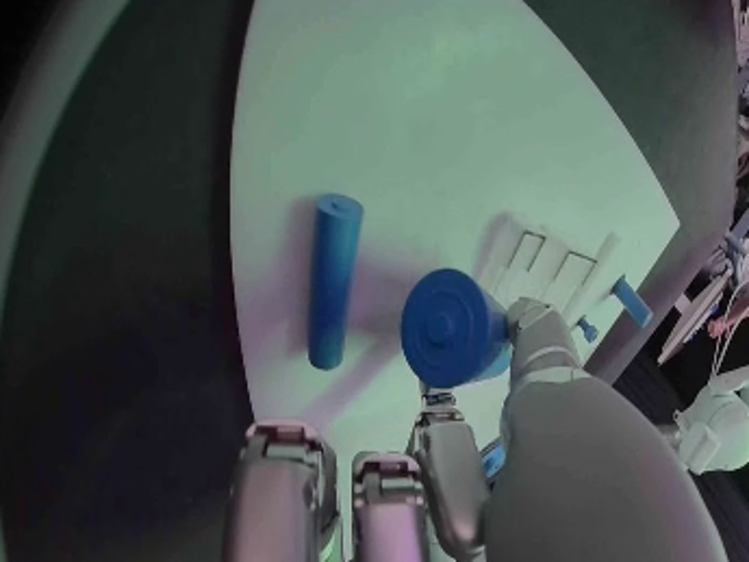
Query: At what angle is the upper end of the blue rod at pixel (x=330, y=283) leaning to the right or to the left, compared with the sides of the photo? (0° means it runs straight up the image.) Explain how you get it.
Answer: Ends: upper (x=343, y=195); lower (x=323, y=370)
Result: 6° right
